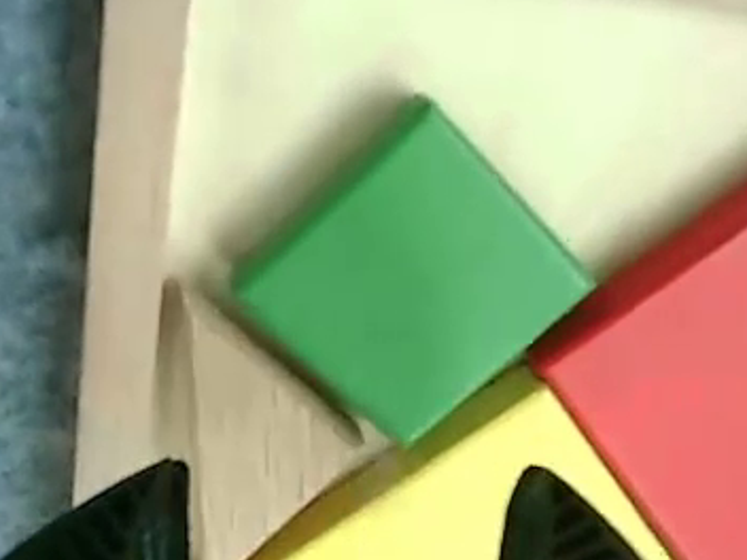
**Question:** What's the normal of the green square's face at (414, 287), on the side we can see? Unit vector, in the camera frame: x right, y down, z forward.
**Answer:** x=0.20, y=0.34, z=-0.92

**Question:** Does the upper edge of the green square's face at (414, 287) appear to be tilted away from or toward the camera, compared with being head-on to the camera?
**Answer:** toward

